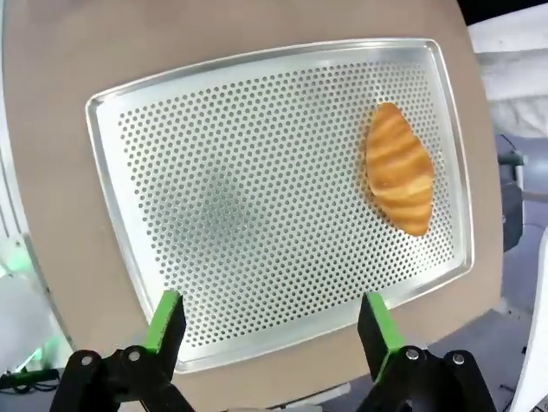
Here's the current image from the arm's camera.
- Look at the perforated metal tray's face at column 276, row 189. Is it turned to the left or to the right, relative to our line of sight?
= Right
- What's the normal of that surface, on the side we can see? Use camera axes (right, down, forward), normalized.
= x=0.18, y=0.12, z=-0.98
